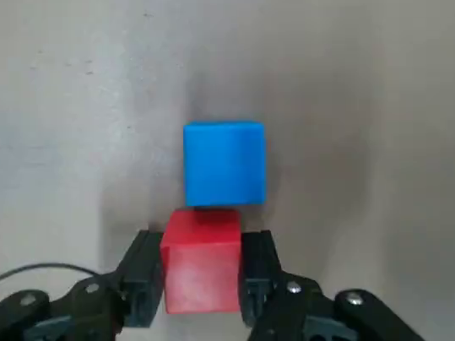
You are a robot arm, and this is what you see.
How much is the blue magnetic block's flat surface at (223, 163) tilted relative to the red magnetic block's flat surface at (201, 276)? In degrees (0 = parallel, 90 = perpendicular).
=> 4°.
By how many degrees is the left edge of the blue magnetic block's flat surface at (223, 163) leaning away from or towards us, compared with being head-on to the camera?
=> Towards by 2°.
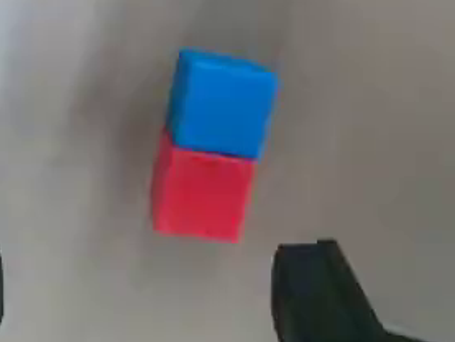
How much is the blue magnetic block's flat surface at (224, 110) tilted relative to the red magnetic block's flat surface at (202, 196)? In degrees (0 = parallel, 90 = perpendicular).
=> 5°.
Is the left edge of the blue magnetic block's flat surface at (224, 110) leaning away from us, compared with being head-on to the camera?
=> No.
